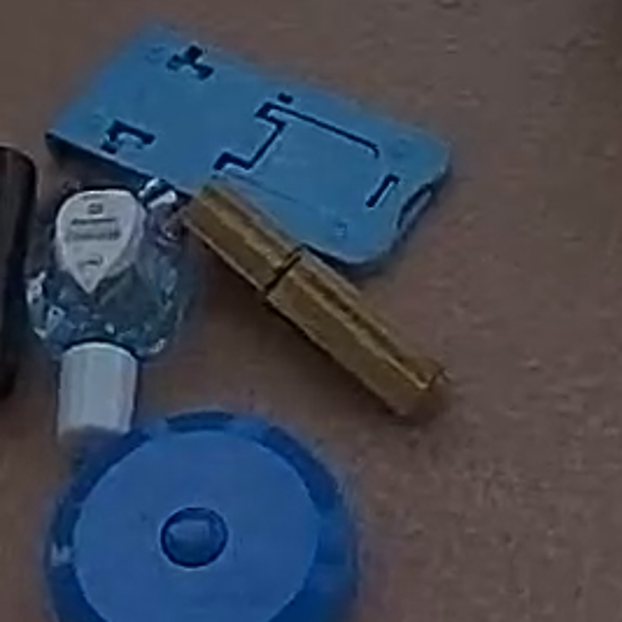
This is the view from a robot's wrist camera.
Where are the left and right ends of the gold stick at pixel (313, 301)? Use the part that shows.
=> (189, 194) and (437, 409)
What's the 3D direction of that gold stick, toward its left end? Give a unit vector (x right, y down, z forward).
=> (-0.68, -0.60, 0.42)
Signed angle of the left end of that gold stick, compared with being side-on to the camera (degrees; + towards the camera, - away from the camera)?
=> -25
